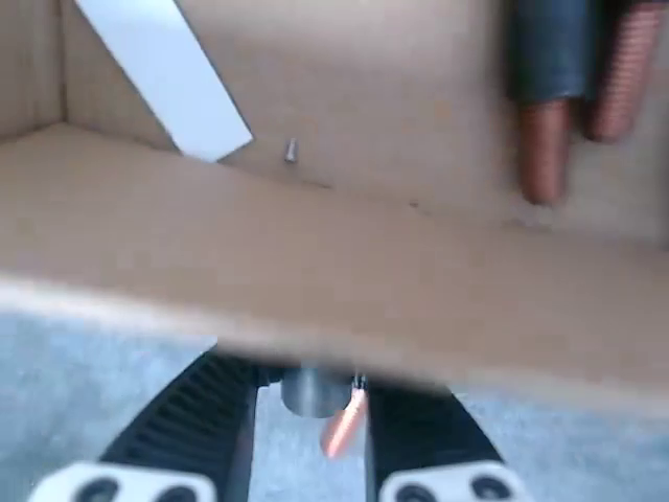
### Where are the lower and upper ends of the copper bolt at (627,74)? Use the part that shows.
(606,142) and (647,1)

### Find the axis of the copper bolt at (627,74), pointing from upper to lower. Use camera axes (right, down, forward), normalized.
[-0.02, 0.87, 0.48]

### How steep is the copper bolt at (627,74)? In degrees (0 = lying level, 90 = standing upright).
3 degrees.

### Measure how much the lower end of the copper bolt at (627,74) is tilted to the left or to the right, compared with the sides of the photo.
To the left by 16 degrees.

